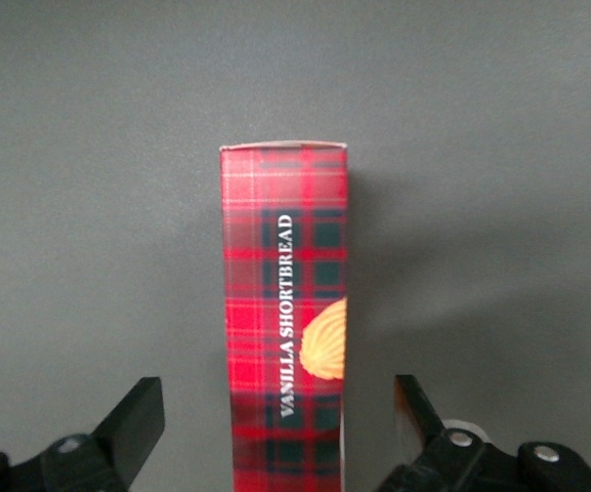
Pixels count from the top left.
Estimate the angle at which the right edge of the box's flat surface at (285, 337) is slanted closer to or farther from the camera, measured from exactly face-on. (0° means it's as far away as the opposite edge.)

closer to the camera by 3°

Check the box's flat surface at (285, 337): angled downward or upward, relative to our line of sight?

downward

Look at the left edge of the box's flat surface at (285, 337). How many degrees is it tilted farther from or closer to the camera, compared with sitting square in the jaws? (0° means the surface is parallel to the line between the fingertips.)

farther from the camera by 1°

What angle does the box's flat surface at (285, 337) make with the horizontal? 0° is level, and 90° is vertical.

3°

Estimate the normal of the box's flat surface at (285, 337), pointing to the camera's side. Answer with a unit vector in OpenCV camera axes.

(-0.03, 0.12, -0.99)

